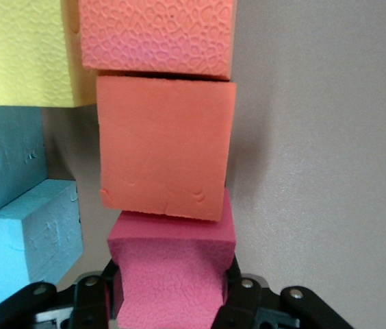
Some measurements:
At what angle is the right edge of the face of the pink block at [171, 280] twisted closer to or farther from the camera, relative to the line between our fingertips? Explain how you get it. Normal (right, down, forward): [-0.04, 0.41, -0.91]
Line between the fingertips: [1.00, -0.02, 0.00]
Result: 3 degrees closer to the camera
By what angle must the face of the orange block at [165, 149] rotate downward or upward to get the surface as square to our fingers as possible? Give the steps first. Normal (right, down, forward): [-0.13, 0.31, -0.94]
Fingers: [0.00, -0.08, 1.00]
Result: turn it 14 degrees upward
